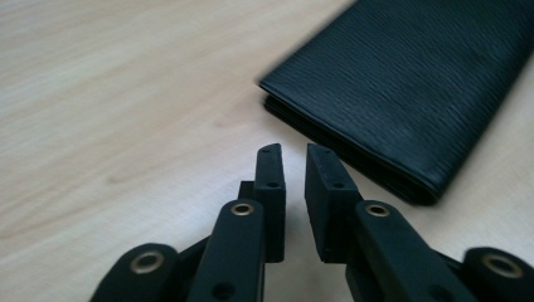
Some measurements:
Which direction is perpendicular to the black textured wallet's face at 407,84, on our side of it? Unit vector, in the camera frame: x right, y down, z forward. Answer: x=-0.06, y=-0.50, z=-0.86
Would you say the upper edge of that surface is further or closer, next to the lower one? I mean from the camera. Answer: Further
